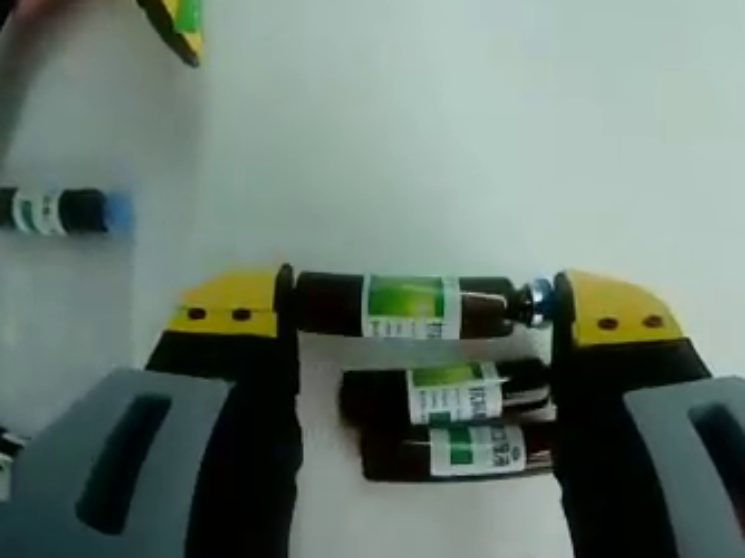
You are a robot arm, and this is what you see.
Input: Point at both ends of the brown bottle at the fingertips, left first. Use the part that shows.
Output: x=293, y=303 and x=552, y=301
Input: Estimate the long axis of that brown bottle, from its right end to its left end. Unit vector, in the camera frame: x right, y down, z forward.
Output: (-1.00, -0.02, -0.03)
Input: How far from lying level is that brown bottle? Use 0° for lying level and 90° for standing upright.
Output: 5°
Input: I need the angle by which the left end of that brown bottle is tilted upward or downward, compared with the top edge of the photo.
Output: Downward by 1°
